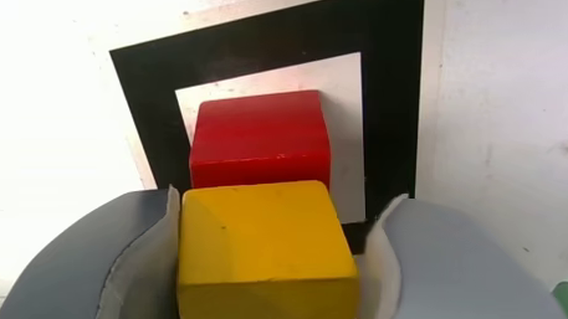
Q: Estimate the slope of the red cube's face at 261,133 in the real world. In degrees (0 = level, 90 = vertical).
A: 89°
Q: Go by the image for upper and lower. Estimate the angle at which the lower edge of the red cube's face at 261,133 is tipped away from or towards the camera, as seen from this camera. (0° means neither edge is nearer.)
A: 60° towards the camera
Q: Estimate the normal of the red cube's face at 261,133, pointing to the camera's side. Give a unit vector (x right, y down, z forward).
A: [-0.06, -0.83, -0.55]
